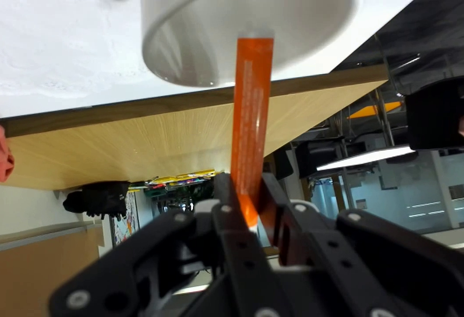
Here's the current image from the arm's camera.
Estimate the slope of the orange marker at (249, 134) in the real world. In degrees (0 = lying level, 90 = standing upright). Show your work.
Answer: Ends: lower (244, 226); upper (255, 37)
Axis, upper to lower (right, down, forward): x=-0.03, y=0.92, z=0.38
Up: x=0.17, y=0.98, z=-0.13
Result: 58°
